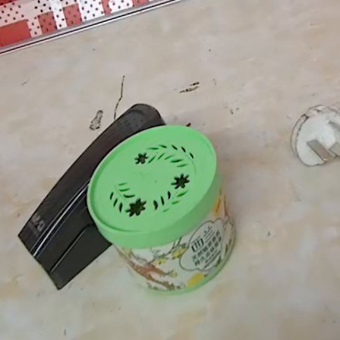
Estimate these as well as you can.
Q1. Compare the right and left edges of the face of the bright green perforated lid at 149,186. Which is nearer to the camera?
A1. the right edge

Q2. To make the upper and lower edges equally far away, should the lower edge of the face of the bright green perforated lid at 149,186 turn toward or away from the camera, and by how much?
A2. turn it away from the camera by 43 deg

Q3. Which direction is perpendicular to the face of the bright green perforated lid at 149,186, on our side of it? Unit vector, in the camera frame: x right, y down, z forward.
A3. [-0.32, -0.66, -0.68]

